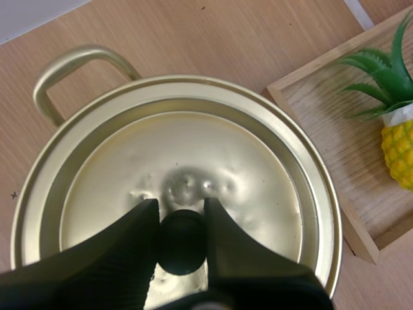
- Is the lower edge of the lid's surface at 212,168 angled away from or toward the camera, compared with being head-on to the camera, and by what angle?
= 1° toward.
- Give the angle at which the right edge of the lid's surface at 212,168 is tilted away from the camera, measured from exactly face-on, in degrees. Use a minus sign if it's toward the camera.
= 3
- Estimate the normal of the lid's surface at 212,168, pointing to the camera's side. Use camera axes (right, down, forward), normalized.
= [0.02, -0.07, -1.00]
